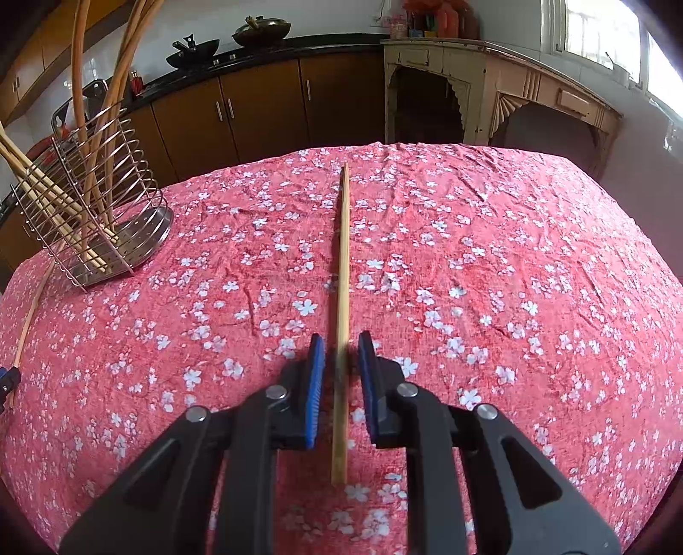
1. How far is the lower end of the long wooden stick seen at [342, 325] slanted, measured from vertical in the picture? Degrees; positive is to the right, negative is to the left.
-1
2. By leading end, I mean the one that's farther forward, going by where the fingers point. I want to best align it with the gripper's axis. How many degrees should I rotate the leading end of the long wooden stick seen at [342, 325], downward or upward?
turn it 35 deg down
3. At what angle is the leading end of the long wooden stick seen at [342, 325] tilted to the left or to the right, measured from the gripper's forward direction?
2 deg right
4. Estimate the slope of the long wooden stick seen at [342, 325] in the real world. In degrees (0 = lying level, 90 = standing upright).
0 deg
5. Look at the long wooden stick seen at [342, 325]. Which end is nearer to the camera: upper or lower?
lower
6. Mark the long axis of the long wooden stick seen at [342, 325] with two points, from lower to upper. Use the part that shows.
[338, 484] and [346, 163]
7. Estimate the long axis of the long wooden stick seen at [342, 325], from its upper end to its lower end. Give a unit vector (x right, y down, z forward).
[-0.02, 0.76, -0.64]
